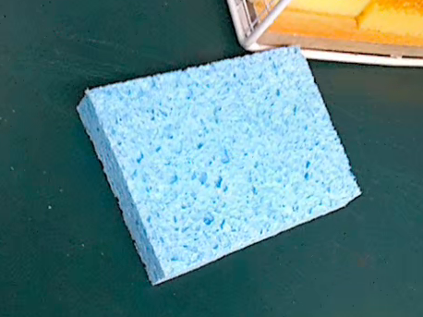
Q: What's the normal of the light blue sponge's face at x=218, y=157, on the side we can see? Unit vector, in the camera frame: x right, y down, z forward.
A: [0.47, -0.41, -0.78]
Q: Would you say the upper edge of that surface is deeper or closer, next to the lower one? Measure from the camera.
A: deeper
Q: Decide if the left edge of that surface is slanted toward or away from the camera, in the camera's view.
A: toward
